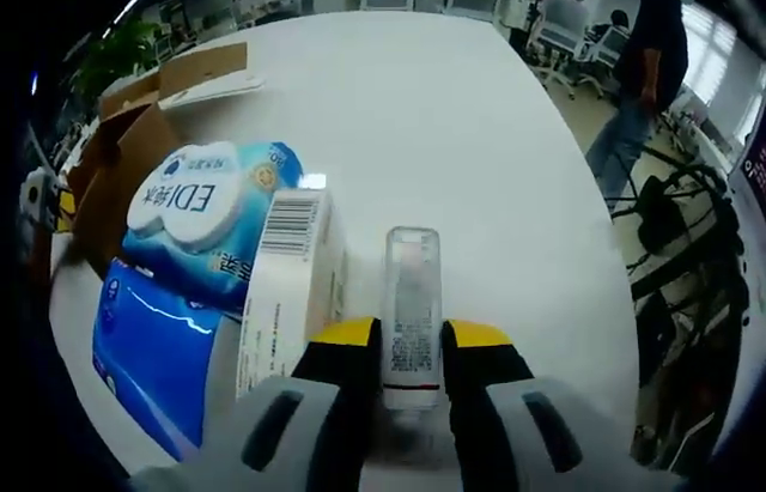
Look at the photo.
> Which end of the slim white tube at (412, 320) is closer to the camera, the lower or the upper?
The lower end
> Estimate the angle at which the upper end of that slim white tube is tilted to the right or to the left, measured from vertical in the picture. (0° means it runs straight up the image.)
To the right by 2°
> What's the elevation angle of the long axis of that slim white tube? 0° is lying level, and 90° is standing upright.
1°
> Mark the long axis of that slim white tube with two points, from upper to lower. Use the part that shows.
(415, 227) and (408, 411)
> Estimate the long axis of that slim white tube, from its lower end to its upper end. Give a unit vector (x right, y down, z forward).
(0.09, -0.89, 0.44)
